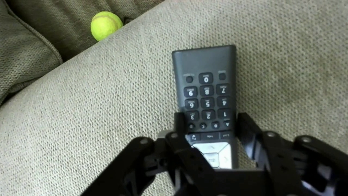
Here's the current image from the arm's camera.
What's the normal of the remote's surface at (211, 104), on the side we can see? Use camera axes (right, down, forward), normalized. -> (-0.08, 0.21, -0.97)
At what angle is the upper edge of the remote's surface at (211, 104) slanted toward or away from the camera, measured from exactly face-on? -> 14 degrees toward the camera
